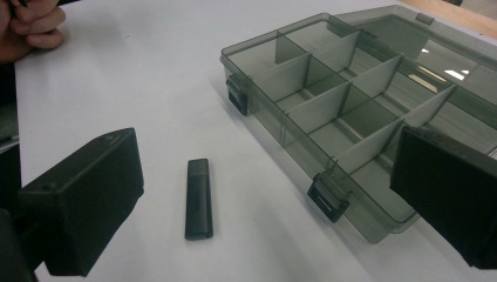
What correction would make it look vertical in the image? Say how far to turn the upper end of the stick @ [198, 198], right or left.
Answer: turn it right by 2 degrees
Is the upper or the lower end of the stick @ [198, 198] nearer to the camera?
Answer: lower
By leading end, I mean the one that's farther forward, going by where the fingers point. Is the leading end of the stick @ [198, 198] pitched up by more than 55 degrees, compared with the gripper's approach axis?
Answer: no
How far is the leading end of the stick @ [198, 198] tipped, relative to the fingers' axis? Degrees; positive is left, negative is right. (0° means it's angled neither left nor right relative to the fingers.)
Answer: 10
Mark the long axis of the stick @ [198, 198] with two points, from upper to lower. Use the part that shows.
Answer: [197, 159] and [200, 239]
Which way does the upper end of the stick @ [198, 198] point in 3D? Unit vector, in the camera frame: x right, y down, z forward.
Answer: (-0.15, -0.76, 0.63)
